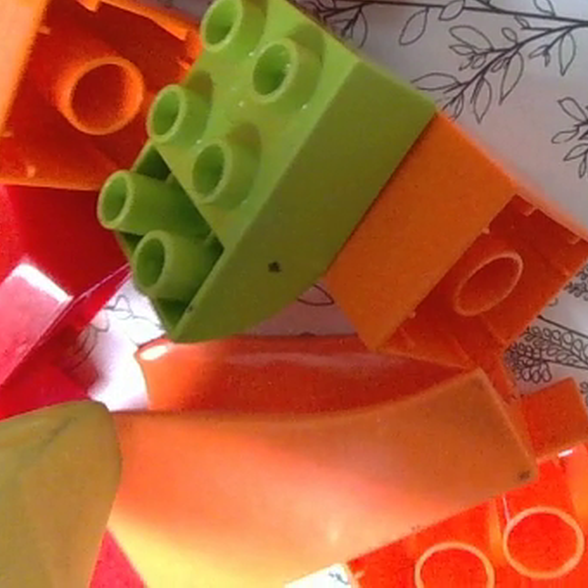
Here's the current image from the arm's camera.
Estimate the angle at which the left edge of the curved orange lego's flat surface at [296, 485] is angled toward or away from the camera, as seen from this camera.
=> Away from the camera by 7°.
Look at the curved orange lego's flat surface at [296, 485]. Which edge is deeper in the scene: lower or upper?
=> The lower edge.
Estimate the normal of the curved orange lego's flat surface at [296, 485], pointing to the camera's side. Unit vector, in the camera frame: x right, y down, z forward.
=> (-0.10, 0.45, -0.89)
